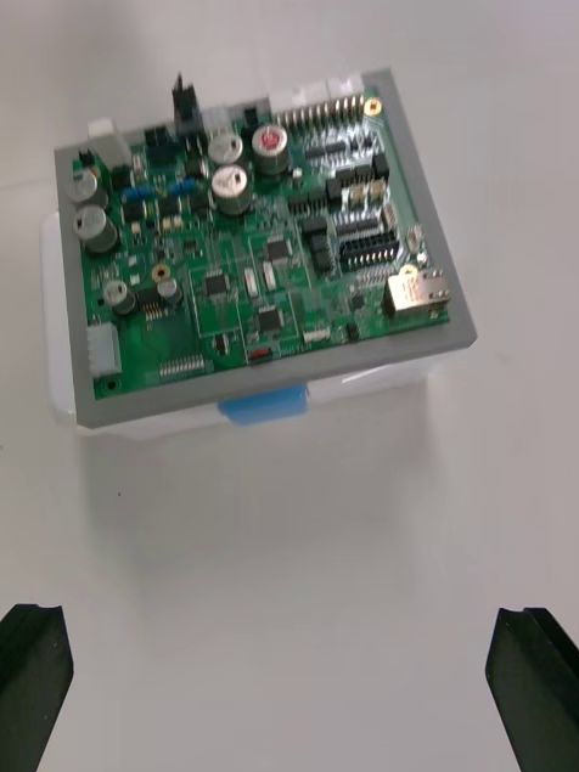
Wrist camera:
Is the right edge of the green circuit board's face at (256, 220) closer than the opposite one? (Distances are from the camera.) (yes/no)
yes
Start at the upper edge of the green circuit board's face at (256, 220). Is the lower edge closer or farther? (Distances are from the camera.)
closer
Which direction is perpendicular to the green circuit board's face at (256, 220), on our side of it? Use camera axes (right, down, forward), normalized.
(-0.08, -0.23, -0.97)
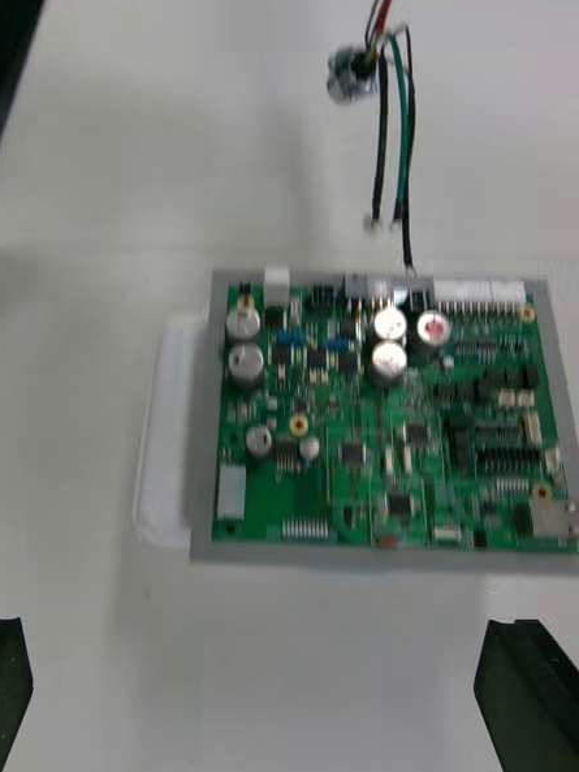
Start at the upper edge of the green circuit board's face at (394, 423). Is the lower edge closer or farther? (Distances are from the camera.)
closer
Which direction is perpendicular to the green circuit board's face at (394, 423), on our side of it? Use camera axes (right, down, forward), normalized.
(0.04, -0.35, -0.94)
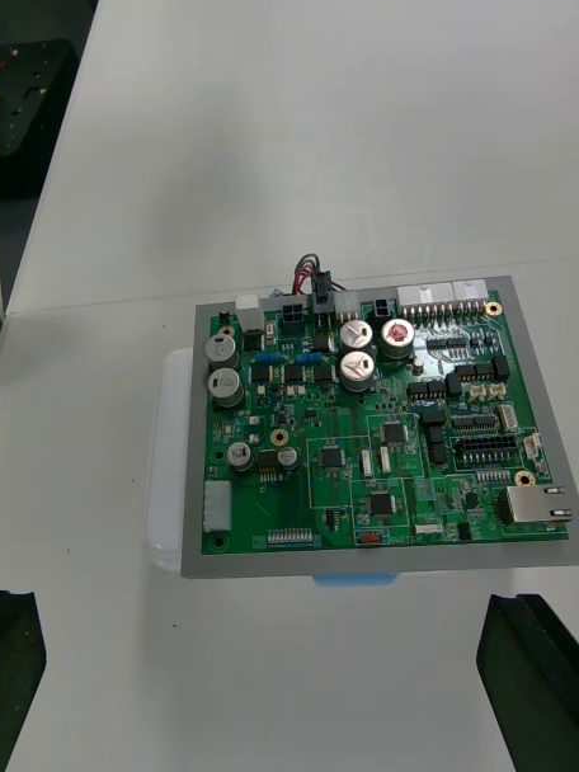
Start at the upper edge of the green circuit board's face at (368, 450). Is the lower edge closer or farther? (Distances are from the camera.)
closer
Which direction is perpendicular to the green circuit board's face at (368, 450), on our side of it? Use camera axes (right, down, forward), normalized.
(-0.10, -0.41, -0.90)
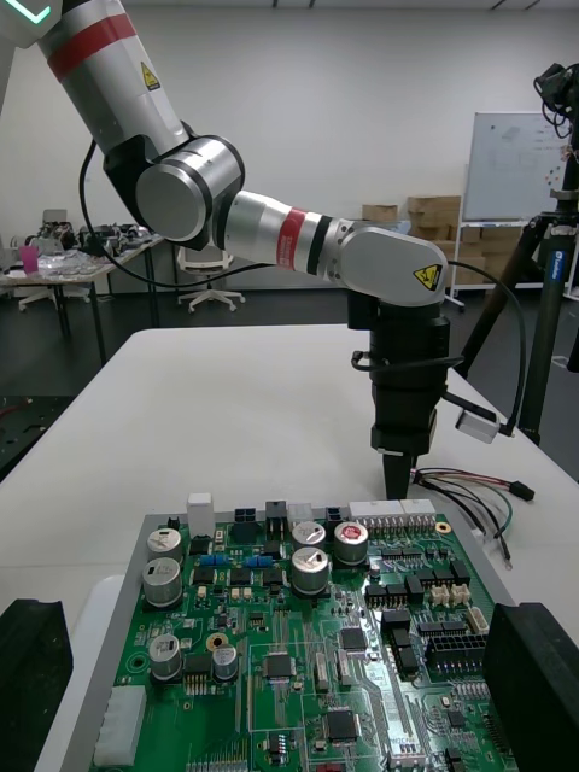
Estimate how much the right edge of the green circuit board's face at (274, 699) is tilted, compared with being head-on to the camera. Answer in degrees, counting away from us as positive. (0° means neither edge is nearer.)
-1
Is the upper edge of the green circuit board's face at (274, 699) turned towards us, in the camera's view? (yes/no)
no
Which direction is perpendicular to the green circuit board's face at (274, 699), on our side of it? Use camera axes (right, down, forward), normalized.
(0.00, -0.92, -0.40)
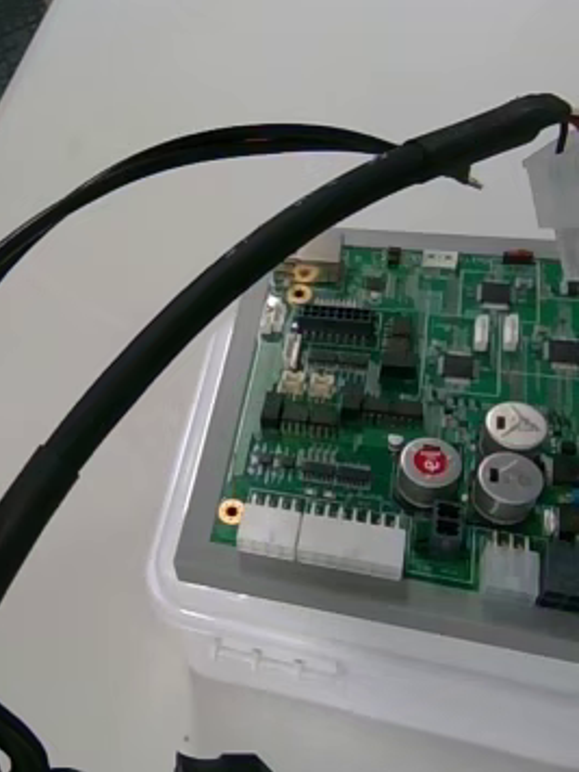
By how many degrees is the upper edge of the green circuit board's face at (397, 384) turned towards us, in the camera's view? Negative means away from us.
-36
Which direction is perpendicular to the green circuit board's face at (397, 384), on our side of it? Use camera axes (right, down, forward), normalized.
(-0.03, -0.59, -0.81)
